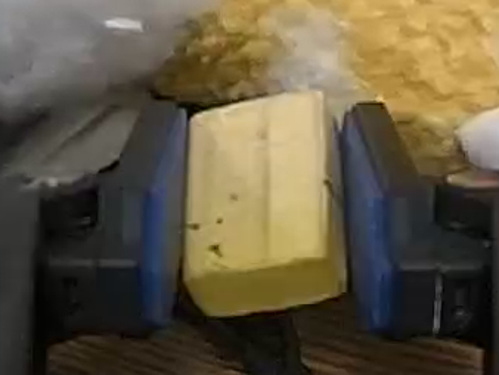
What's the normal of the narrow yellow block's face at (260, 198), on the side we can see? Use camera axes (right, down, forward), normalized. x=-0.22, y=-0.65, z=-0.73
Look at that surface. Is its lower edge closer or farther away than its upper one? Closer
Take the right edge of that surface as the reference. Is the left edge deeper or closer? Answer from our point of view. Deeper
